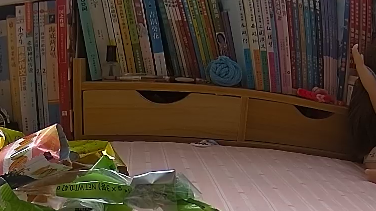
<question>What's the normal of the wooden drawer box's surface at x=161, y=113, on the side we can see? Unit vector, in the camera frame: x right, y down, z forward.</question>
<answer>[0.14, 0.04, -0.99]</answer>
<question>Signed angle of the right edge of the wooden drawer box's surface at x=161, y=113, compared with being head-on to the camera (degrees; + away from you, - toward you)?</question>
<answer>4</answer>
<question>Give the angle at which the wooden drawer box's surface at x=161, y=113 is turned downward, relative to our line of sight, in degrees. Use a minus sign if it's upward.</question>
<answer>4</answer>
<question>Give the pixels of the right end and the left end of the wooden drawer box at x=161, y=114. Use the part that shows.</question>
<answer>x=240, y=119 and x=82, y=114</answer>
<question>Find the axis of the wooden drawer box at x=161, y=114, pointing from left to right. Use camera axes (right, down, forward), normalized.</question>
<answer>[0.99, 0.04, 0.14]</answer>
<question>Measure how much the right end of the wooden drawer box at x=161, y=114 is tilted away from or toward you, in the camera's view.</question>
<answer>4° away</answer>
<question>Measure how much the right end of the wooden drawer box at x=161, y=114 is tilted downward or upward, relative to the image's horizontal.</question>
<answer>2° down</answer>
